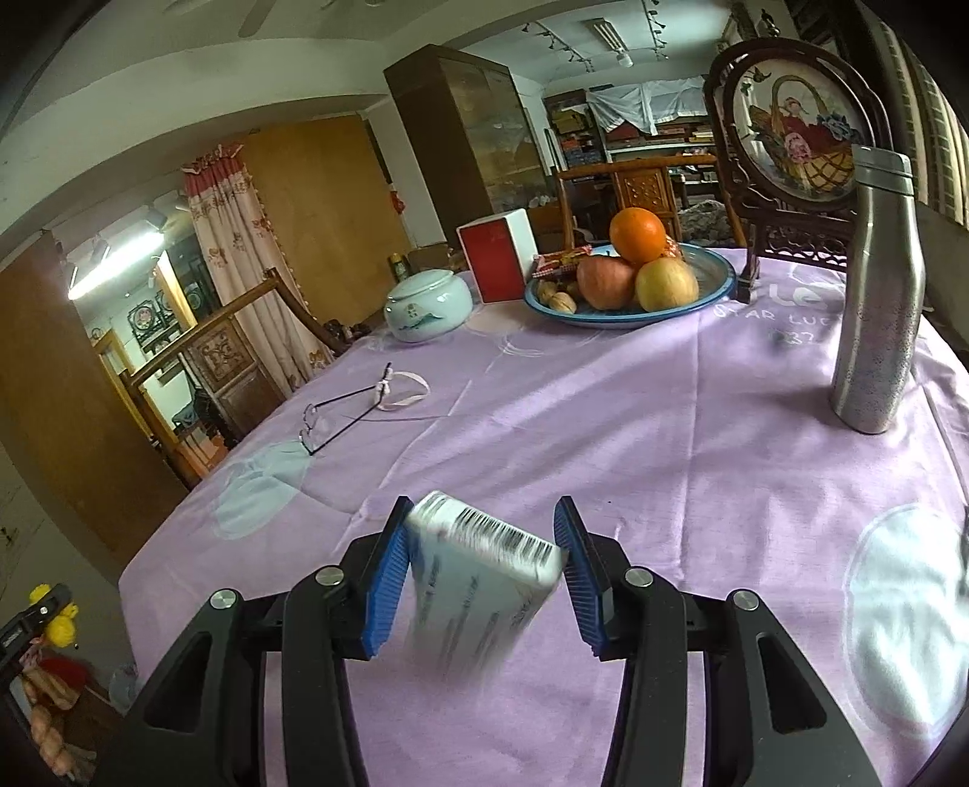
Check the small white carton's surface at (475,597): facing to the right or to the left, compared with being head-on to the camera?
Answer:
left
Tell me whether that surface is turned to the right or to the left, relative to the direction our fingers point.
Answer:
left
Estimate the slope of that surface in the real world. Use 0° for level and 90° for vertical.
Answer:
61°
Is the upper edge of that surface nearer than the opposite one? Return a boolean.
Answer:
true
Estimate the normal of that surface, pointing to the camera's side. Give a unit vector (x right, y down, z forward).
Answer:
(-0.26, 0.10, -0.96)
